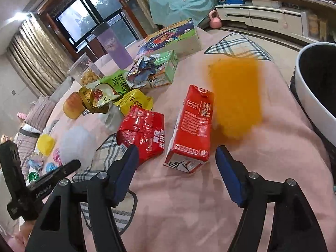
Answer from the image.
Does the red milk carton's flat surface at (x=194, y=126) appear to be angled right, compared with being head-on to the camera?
yes
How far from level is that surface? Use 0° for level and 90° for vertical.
40°
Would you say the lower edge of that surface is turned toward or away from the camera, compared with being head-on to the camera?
toward
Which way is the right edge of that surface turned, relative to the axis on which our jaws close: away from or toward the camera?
away
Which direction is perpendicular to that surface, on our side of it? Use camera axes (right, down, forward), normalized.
(0.20, -0.50, -0.84)
